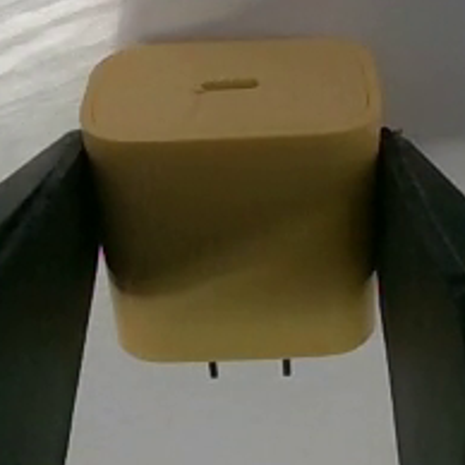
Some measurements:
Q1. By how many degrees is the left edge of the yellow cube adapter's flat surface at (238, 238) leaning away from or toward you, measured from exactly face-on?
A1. 3 deg away from me

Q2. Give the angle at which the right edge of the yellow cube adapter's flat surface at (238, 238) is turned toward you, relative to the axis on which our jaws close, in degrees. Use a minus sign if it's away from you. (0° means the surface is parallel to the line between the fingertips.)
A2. 0

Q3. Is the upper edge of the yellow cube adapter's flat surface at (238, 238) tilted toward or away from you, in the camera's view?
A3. toward me

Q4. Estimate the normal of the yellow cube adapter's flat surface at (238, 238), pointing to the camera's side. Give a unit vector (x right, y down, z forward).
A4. x=-0.05, y=0.61, z=-0.79

